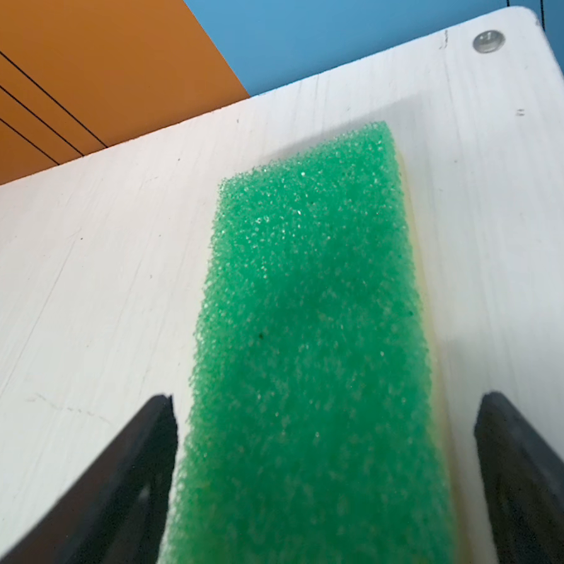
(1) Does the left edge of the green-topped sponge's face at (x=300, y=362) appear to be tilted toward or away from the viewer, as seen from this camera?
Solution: Away from the viewer.
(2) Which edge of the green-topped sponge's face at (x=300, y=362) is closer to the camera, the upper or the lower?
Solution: The lower edge.
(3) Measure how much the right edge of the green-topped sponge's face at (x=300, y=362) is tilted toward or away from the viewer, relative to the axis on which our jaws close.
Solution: 20 degrees toward the viewer.
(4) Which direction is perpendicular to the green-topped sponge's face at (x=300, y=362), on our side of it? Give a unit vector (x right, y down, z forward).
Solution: x=-0.43, y=-0.41, z=-0.80
